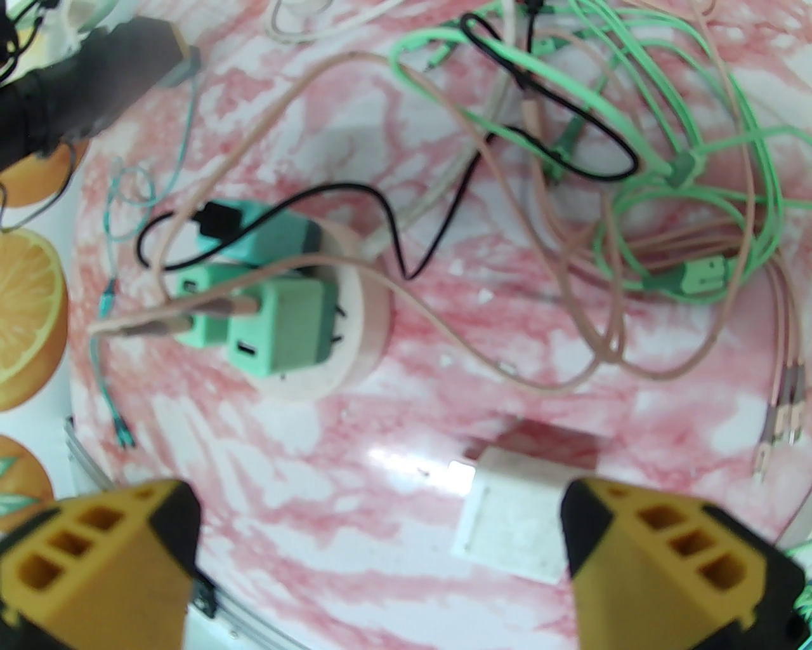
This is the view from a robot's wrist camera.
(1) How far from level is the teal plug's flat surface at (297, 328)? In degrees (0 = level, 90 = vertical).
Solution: 88 degrees.
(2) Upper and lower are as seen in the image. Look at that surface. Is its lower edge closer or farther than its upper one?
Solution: Farther.
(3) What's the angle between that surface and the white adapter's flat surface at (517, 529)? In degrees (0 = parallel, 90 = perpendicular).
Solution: 87 degrees.
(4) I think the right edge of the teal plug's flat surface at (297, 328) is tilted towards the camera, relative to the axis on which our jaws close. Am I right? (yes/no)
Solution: No.
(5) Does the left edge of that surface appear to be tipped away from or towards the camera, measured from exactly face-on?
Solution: Towards the camera.
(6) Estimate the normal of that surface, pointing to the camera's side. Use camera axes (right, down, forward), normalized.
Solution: x=0.86, y=0.23, z=-0.45
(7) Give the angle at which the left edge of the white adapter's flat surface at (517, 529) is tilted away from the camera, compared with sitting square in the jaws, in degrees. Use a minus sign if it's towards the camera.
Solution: 29
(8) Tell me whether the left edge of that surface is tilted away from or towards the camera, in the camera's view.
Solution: Away from the camera.
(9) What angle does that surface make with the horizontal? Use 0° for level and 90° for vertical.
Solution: 0 degrees.
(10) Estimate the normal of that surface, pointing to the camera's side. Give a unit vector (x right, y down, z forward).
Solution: x=-0.44, y=0.07, z=-0.90
